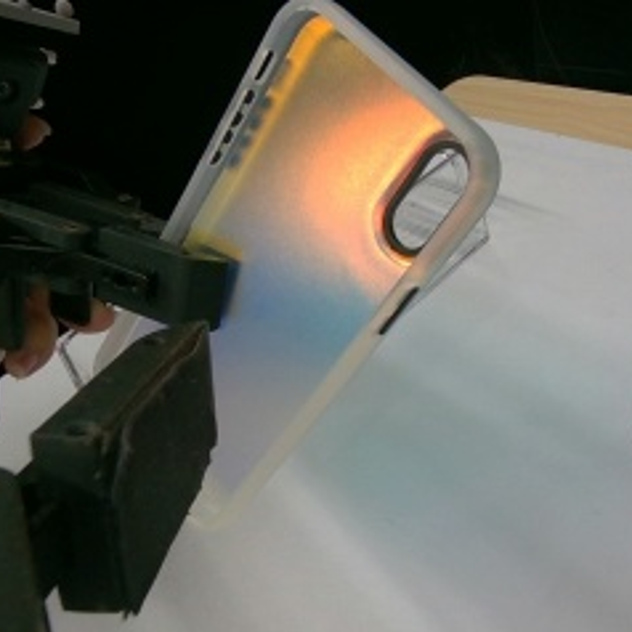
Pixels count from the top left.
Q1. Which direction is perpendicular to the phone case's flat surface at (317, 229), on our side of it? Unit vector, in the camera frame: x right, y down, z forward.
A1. x=-0.59, y=0.08, z=-0.81

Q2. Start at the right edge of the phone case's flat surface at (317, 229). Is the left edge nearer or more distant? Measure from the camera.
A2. More distant.

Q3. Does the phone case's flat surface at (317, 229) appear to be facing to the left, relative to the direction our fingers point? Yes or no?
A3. Yes.

